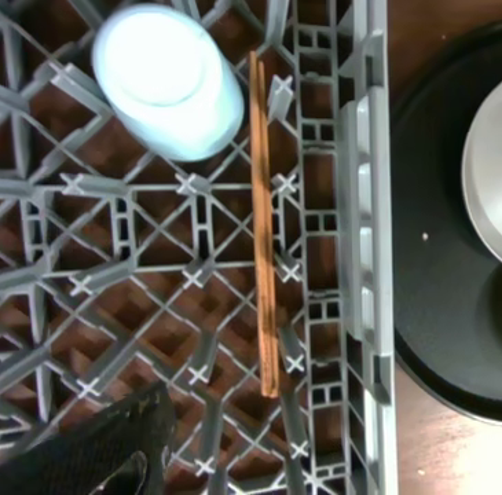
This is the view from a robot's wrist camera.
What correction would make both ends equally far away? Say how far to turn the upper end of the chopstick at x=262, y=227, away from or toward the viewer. Turn it away from the viewer by 1 degree.
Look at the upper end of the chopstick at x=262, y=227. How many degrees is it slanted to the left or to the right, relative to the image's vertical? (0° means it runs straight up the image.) Left by 2 degrees.
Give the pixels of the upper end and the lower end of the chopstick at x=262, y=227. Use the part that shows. x=256, y=51 and x=270, y=397
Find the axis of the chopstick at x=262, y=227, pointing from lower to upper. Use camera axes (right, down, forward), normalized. x=-0.04, y=-1.00, z=-0.06
